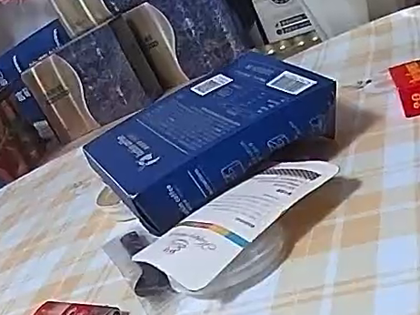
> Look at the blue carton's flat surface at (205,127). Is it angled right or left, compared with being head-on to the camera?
left
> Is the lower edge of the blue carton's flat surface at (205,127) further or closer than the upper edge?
closer
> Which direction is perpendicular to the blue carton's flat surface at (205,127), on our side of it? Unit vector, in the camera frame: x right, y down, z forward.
[-0.32, -0.83, -0.47]
